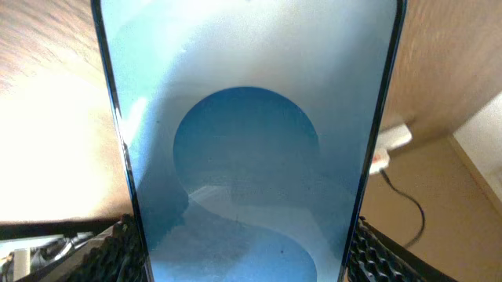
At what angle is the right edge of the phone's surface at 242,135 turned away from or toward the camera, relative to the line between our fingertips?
away by 1 degree
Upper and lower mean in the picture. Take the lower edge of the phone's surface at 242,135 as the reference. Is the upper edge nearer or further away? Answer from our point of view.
nearer
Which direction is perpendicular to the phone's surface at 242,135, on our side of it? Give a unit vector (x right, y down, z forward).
x=0.01, y=0.38, z=-0.92
